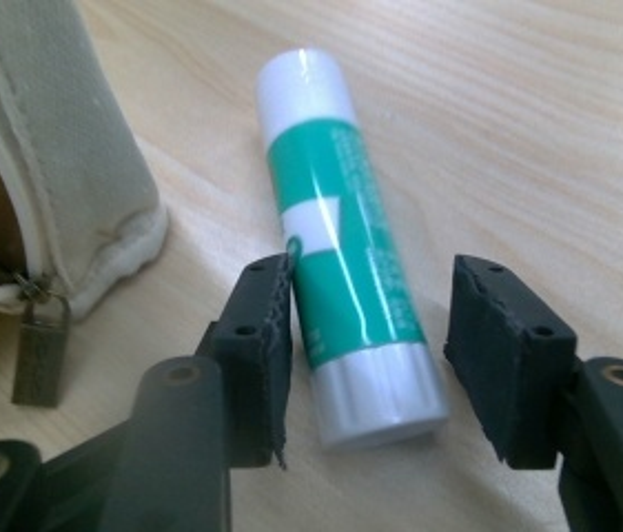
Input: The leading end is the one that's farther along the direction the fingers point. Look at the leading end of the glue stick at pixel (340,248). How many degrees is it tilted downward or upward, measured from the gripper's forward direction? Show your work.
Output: Ends: upper (294,50); lower (386,442)
Axis, lower to upper (right, down, forward): (-0.18, -0.87, 0.45)
Fingers: (0.03, -0.31, 0.95)
Result: upward by 45 degrees
